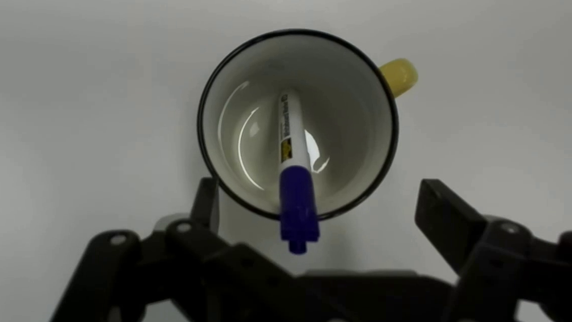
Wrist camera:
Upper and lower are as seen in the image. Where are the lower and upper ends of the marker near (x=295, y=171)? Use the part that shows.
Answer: (x=301, y=254) and (x=288, y=91)
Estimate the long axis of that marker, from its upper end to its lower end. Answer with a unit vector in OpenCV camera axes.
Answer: x=0.03, y=0.62, z=-0.78
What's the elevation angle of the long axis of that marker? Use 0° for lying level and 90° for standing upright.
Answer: 45 degrees.
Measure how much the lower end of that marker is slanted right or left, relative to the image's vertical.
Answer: 5 degrees right.
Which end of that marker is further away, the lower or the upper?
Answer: The upper end.
